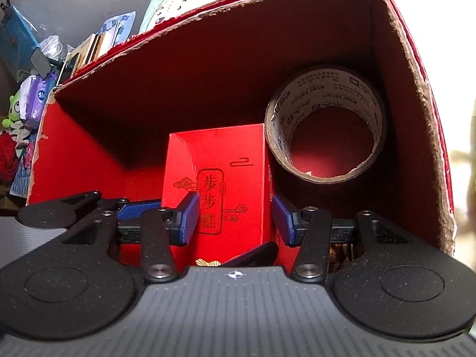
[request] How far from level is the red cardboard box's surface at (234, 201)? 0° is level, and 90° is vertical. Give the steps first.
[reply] Normal (right, down, forward): (-0.36, -0.16, -0.92)
Up: (-0.43, -0.19, -0.89)
Result: 4 degrees
